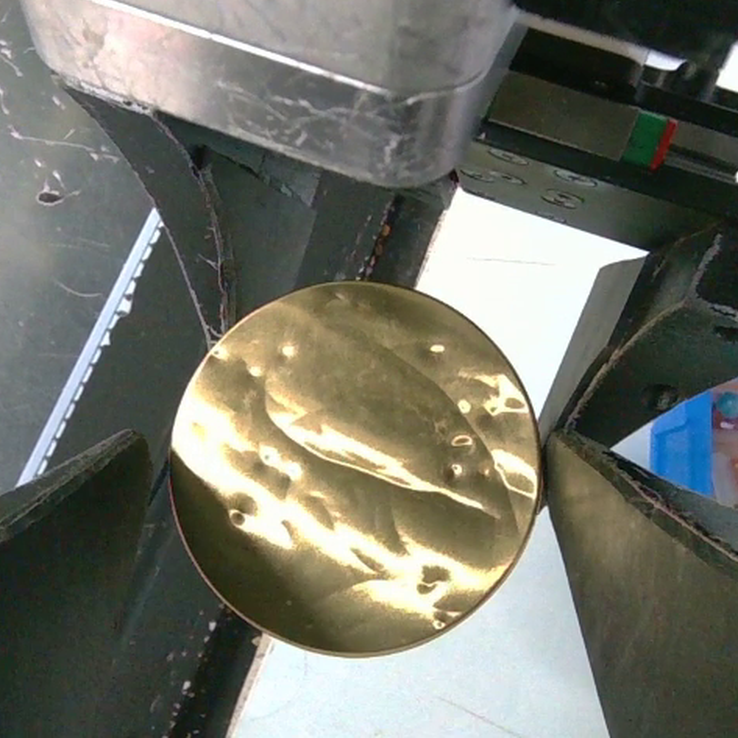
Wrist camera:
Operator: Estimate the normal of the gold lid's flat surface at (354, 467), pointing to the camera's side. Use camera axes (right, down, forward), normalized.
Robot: [-0.09, -0.18, -0.98]
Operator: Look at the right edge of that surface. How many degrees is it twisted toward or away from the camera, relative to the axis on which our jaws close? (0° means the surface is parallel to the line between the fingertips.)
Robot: 6 degrees toward
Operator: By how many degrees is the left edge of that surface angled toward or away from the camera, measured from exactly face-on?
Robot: 6 degrees away
